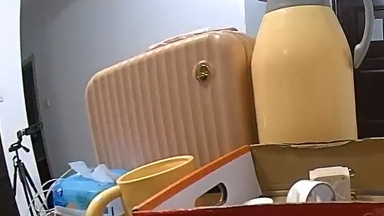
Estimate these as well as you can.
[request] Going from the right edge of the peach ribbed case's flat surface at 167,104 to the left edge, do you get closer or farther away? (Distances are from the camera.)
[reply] Farther away
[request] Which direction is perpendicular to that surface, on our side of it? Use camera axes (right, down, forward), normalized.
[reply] x=-0.54, y=0.11, z=-0.83
